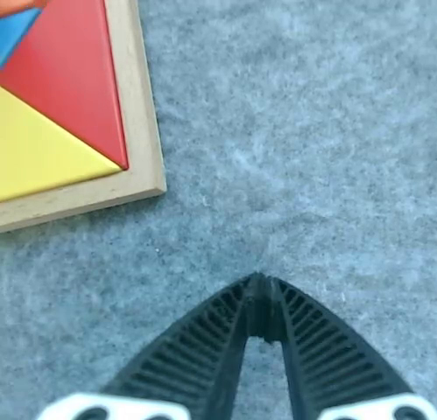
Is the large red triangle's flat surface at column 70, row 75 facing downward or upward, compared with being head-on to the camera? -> up
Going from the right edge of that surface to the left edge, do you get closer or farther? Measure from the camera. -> farther
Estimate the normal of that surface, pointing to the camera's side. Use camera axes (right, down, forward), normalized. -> x=-0.29, y=-0.15, z=-0.95
